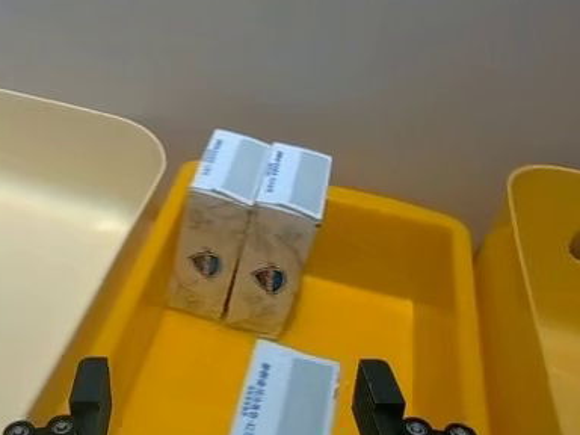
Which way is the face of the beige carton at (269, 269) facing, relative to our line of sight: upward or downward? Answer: down
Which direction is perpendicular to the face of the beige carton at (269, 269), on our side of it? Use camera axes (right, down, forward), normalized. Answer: x=-0.17, y=0.59, z=-0.79
